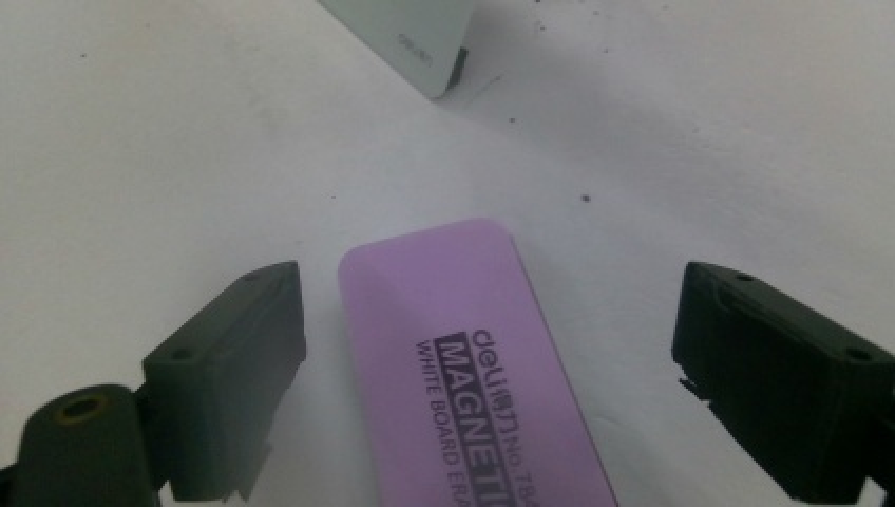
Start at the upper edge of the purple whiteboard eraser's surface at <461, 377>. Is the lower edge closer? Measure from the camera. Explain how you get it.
Normal (right, down, forward): (-0.04, -0.45, -0.89)
Result: Yes.
